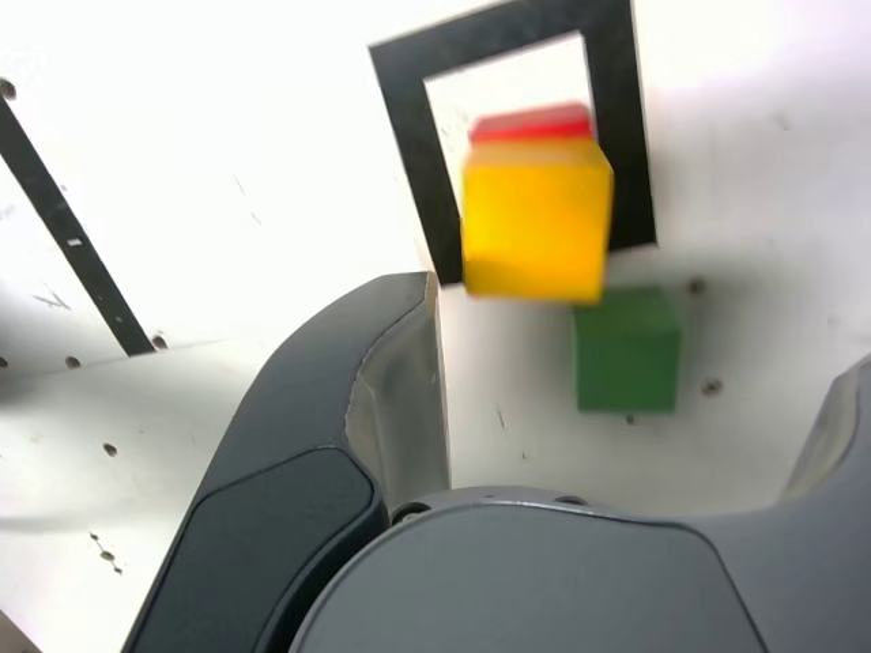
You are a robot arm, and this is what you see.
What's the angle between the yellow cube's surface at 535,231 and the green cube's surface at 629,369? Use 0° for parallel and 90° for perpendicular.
2 degrees
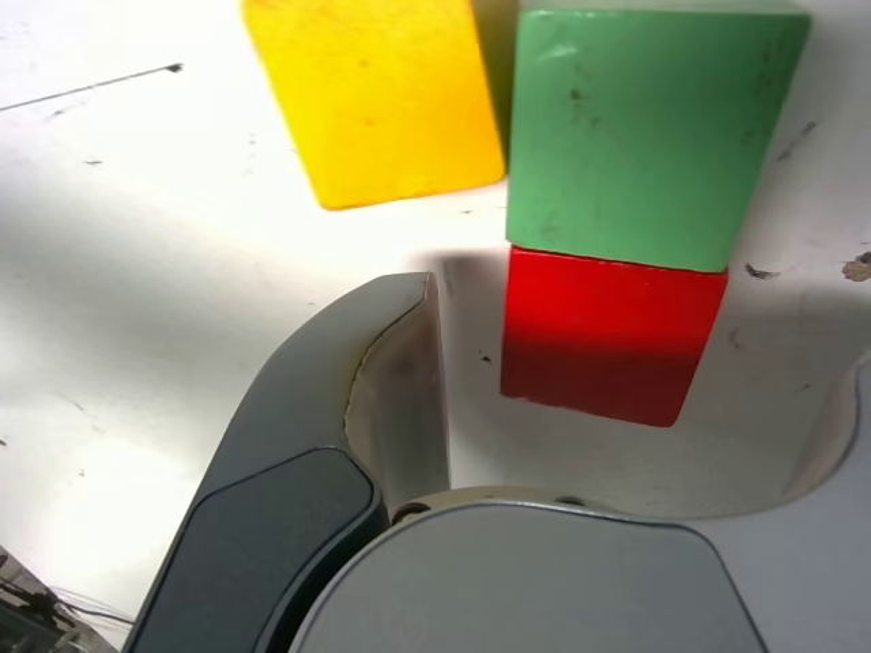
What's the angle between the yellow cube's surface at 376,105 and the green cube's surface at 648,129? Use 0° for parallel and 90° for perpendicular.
7 degrees
